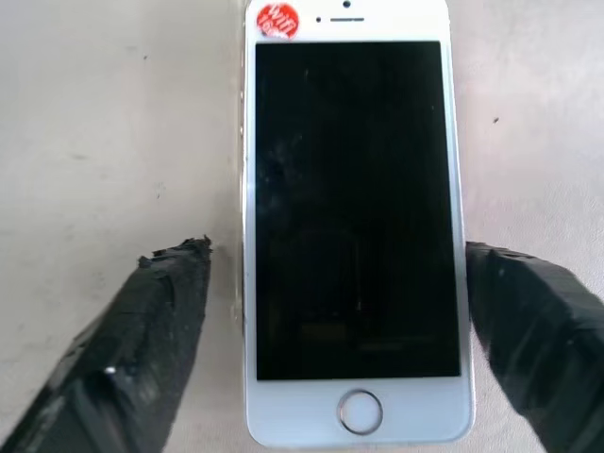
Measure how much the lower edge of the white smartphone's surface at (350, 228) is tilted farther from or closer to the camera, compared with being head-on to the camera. 7 deg closer.
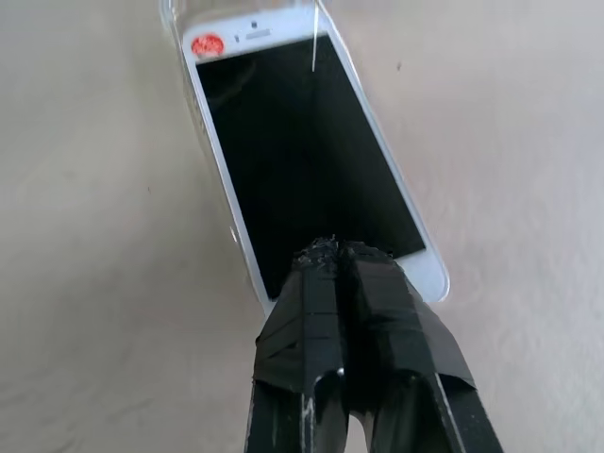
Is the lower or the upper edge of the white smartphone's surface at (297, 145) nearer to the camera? Lower.
